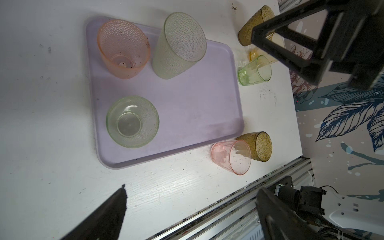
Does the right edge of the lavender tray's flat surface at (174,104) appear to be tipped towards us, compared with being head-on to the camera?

Nope.

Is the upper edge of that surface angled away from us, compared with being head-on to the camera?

Yep.

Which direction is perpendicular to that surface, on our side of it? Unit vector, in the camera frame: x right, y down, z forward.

[0.51, -0.09, -0.86]

